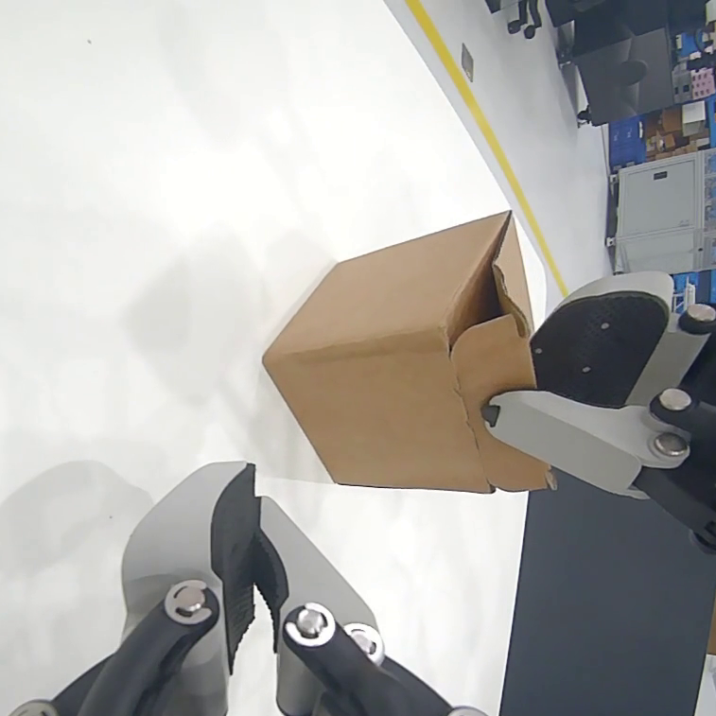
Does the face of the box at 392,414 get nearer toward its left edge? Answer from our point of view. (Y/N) N
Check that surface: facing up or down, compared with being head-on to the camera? down
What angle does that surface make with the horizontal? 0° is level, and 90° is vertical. 87°
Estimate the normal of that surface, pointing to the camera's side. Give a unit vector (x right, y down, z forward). [-0.31, 0.59, -0.75]
